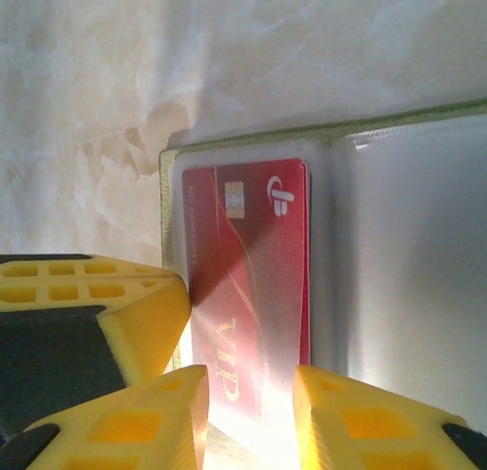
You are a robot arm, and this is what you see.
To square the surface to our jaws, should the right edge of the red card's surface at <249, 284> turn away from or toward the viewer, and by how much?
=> turn it away from the viewer by 42°
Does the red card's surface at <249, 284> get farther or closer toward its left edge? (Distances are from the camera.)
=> farther
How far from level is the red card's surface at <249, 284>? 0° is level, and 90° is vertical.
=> 4°
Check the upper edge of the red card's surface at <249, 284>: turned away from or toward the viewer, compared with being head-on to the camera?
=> toward
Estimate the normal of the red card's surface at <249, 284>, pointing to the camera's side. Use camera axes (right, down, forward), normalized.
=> [-0.67, 0.13, -0.73]
